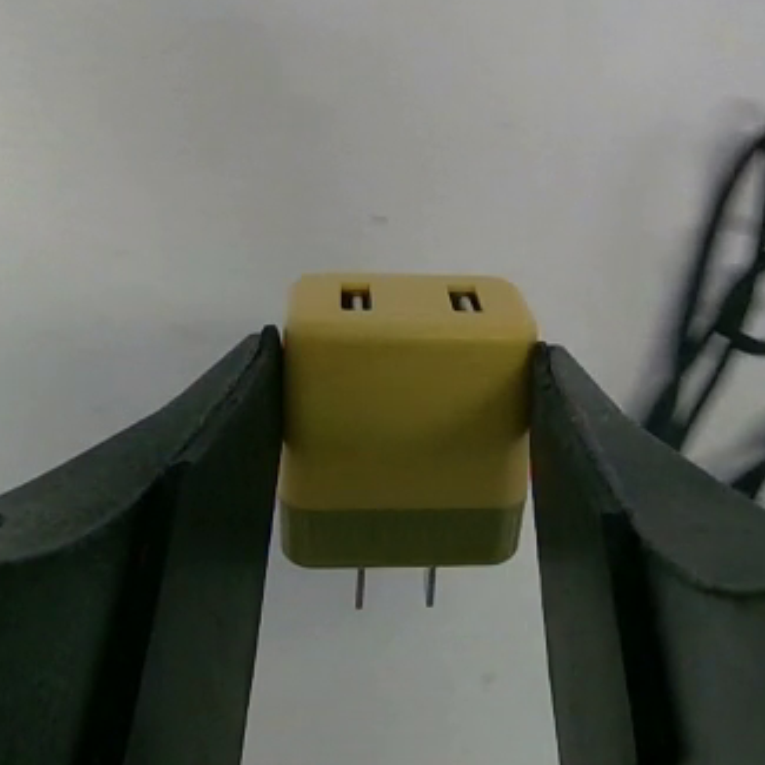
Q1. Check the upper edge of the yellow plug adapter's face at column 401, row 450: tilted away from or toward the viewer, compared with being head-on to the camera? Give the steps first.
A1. Normal (right, down, forward): [0.03, 0.49, -0.87]
Result: Toward

